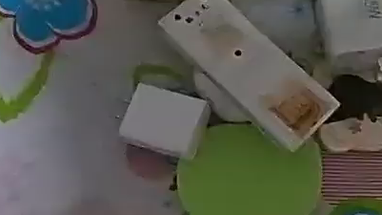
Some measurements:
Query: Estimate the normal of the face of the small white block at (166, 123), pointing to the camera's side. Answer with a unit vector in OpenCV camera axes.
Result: [-0.08, -0.28, -0.96]
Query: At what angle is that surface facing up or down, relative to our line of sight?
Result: Up by 15°
